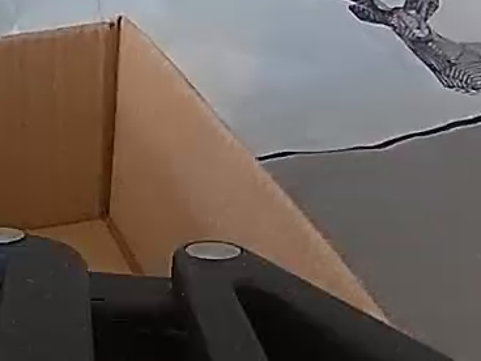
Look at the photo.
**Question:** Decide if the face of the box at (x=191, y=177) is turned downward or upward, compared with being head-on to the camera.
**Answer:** Downward

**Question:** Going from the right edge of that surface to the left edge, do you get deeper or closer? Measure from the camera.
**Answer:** Deeper

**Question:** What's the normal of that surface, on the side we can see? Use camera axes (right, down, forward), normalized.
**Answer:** [-0.90, 0.13, -0.42]

